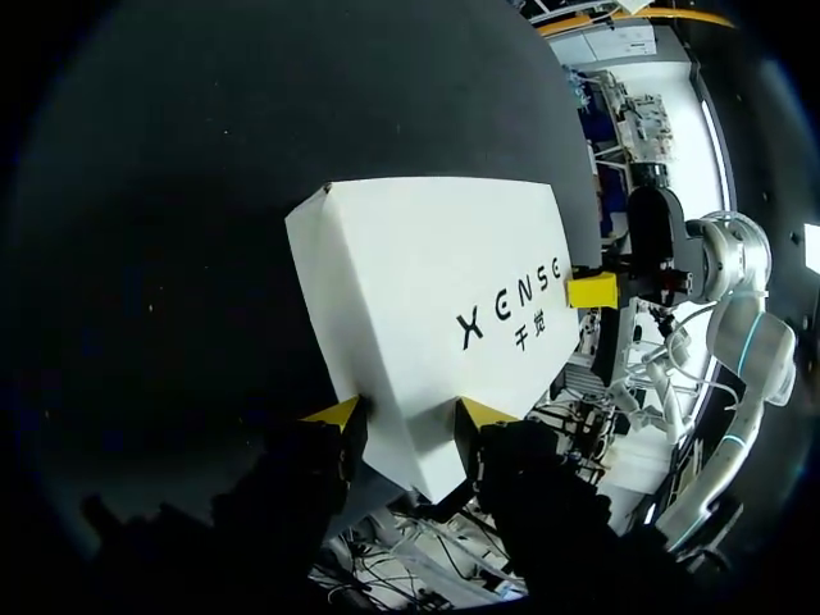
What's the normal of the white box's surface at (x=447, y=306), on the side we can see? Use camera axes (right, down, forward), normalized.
(0.62, -0.02, -0.78)
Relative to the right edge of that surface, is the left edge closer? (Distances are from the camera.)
Yes.
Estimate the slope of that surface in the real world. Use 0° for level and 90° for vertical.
7 degrees.
